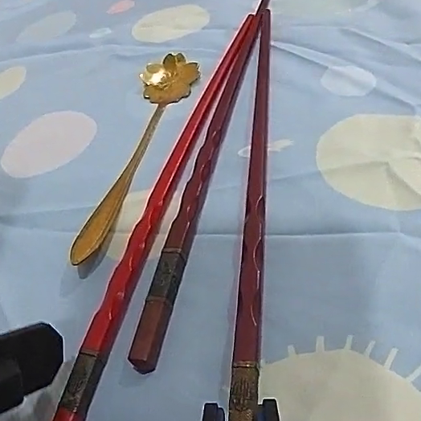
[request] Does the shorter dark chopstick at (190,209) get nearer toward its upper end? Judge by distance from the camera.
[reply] no
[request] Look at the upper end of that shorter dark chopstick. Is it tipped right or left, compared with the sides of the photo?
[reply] right
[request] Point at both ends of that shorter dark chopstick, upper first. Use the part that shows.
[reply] (246,48) and (139,372)
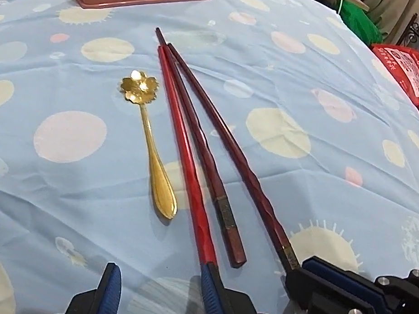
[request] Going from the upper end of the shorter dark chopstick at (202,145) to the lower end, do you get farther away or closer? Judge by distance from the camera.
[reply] closer
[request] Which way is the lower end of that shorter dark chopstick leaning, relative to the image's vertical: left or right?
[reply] right
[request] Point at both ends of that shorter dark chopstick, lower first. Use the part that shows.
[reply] (240,266) and (157,28)
